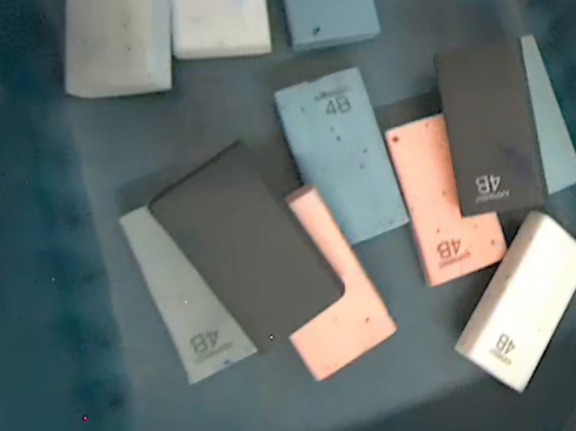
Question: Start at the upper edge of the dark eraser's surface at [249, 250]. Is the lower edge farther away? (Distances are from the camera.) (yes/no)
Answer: yes

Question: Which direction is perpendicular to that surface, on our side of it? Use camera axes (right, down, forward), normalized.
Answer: [0.00, 0.23, -0.97]

